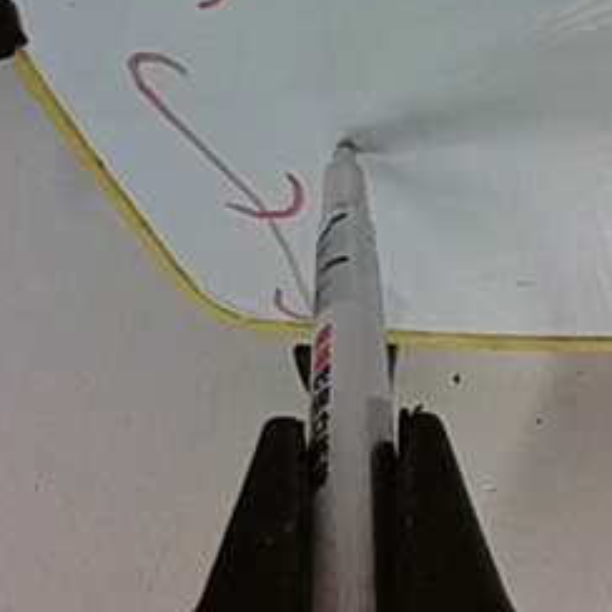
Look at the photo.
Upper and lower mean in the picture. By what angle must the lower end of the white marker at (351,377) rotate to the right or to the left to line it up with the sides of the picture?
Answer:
Turn it 1 deg to the left
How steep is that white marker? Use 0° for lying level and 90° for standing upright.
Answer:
40 deg
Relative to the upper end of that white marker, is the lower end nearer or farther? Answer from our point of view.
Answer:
Nearer
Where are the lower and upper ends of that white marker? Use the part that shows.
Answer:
(354,610) and (347,144)
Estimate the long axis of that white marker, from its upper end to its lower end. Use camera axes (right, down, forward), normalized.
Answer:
[-0.04, 0.53, -0.85]
